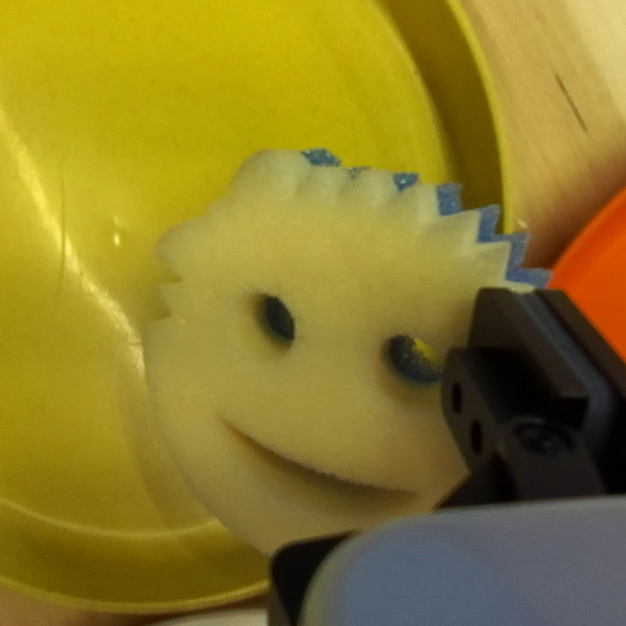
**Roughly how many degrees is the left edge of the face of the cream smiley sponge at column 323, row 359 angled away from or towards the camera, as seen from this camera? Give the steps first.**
Normal (right, down, forward): [-0.30, 0.20, -0.93]
Result: away by 17°

